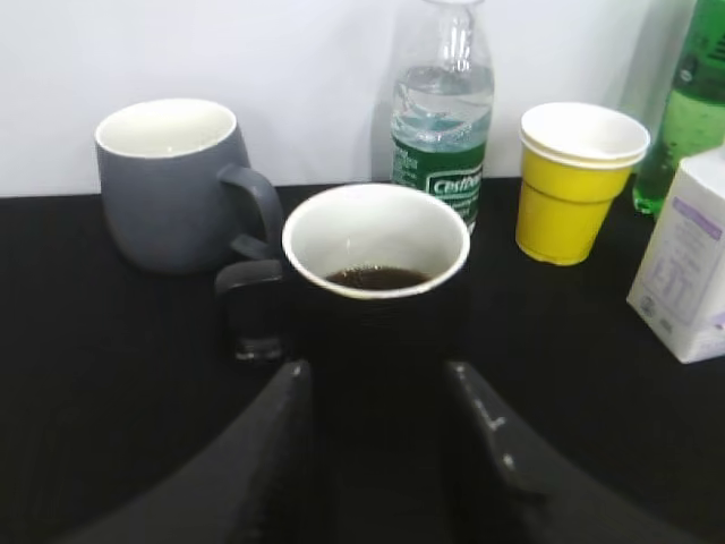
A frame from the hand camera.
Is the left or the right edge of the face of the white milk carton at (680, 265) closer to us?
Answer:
The right edge
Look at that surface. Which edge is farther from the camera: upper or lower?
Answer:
The lower edge
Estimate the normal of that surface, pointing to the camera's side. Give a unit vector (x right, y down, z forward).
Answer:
x=-0.97, y=0.13, z=-0.19
